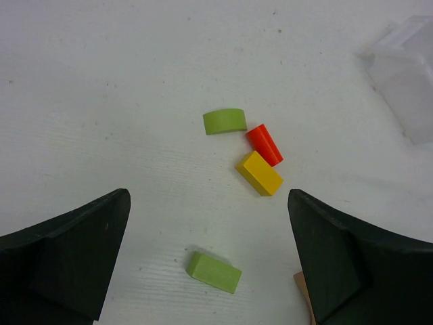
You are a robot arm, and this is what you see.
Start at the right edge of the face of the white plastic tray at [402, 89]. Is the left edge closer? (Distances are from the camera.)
No.
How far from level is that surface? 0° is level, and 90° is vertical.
85°.
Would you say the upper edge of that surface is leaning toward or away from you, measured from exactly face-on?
Toward me.
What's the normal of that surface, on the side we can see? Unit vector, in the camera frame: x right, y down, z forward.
[-0.78, 0.58, -0.24]
